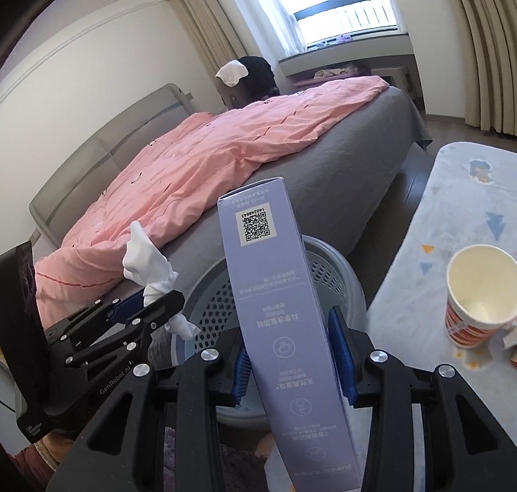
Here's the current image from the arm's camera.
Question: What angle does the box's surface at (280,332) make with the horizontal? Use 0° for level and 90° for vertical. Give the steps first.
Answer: Normal (right, down, forward): [-0.26, -0.24, -0.94]
Up: [-0.41, -0.64, -0.65]
Result: 30 degrees

